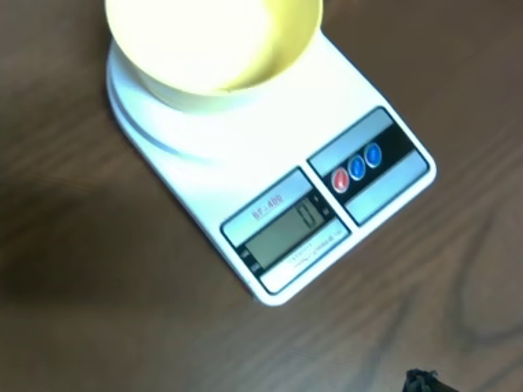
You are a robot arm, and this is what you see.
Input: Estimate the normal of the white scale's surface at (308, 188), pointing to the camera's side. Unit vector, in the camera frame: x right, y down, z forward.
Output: x=0.23, y=-0.25, z=-0.94
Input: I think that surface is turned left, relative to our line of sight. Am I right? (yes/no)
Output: No
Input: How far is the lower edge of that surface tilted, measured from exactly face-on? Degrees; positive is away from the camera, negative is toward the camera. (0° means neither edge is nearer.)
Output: -16
